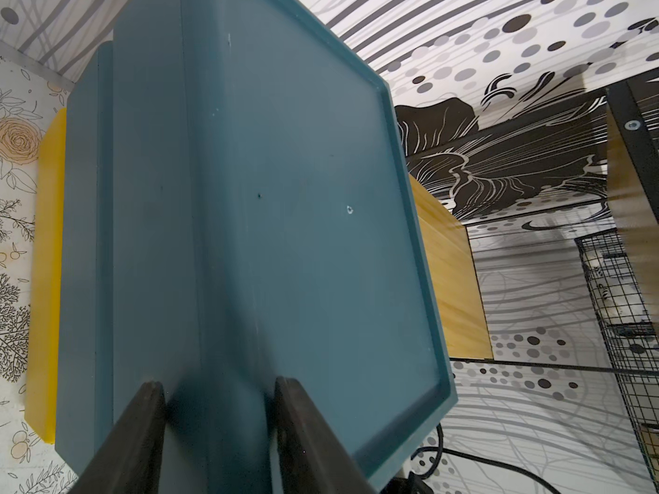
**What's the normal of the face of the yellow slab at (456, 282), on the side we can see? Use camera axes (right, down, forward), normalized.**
[0.86, -0.17, -0.48]

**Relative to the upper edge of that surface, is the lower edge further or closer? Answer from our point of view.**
Closer.

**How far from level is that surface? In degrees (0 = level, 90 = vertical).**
1°.

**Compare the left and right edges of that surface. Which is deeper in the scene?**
The right edge.

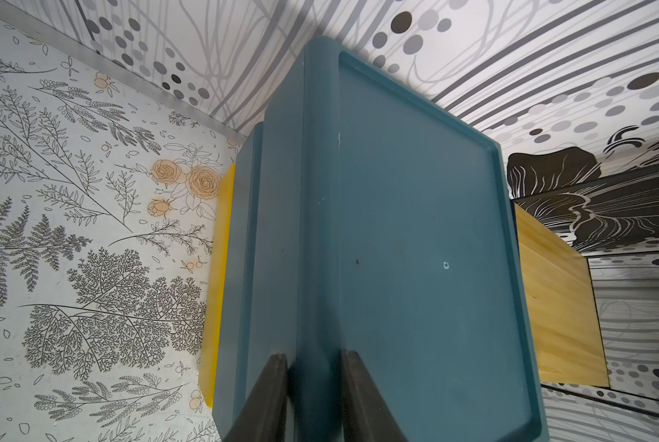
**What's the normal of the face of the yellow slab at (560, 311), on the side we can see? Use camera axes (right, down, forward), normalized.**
[0.59, -0.21, -0.78]

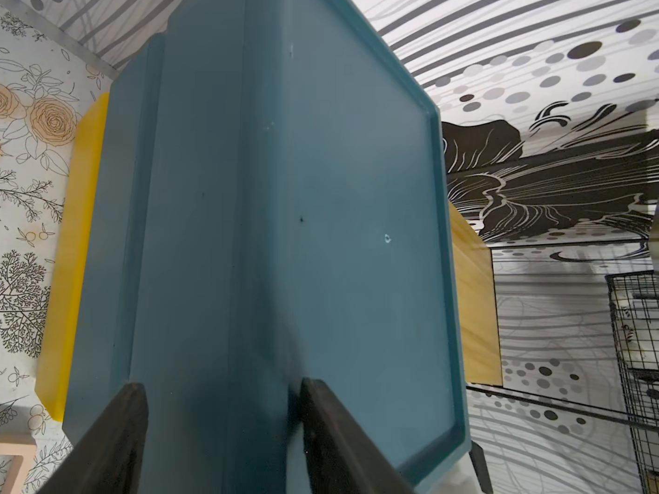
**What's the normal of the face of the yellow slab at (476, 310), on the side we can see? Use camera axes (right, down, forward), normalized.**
[0.85, -0.07, -0.52]

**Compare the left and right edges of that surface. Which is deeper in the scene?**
The right edge.

